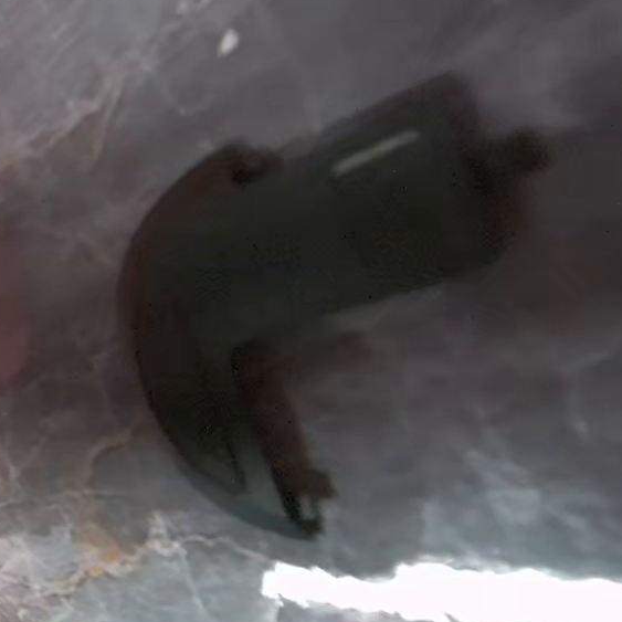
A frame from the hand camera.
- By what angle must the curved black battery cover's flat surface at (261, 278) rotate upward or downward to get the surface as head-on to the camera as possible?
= Turn it up by 9°
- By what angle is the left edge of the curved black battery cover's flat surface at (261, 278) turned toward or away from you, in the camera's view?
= Away by 20°
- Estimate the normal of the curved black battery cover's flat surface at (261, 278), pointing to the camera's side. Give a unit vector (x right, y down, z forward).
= x=-0.30, y=0.17, z=-0.94
